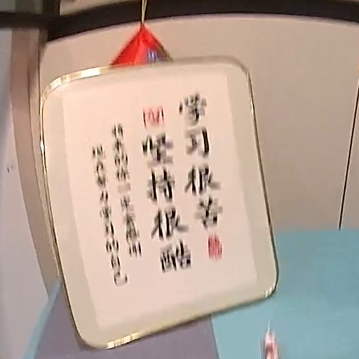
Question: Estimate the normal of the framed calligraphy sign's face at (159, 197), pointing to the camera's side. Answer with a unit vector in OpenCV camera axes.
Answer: (0.20, -0.20, -0.96)

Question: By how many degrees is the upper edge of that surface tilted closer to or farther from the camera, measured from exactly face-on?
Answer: farther by 9°

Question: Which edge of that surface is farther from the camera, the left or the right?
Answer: right

